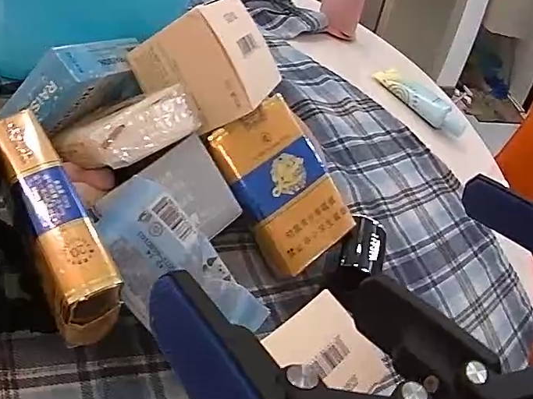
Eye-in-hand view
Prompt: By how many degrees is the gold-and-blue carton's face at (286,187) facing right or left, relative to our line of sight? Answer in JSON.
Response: {"direction": "right", "degrees": 26}

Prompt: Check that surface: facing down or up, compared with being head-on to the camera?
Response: Up.

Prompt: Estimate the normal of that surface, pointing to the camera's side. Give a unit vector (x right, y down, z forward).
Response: (0.39, -0.23, -0.89)

